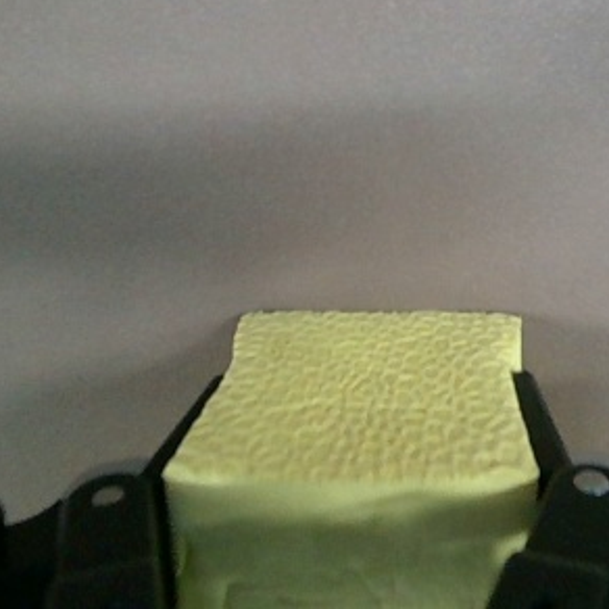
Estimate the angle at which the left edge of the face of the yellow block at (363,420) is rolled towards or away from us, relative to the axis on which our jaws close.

2 degrees towards us

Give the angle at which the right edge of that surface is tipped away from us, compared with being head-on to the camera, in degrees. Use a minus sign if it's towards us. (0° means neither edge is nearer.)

-1

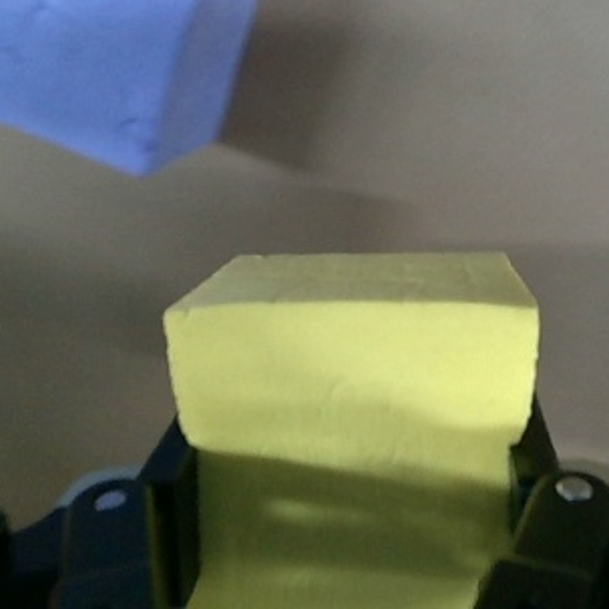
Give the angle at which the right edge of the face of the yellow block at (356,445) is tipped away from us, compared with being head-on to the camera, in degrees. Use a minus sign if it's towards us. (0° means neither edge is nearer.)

-4

